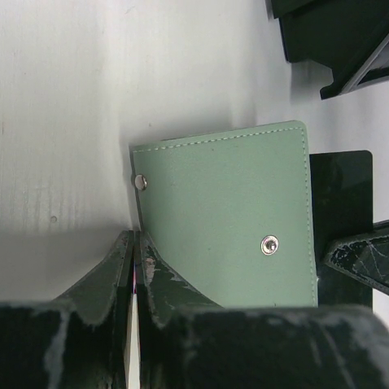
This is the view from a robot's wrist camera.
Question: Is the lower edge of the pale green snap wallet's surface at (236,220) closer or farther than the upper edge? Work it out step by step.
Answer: Normal (right, down, forward): (0.33, 0.08, -0.94)
Result: Farther

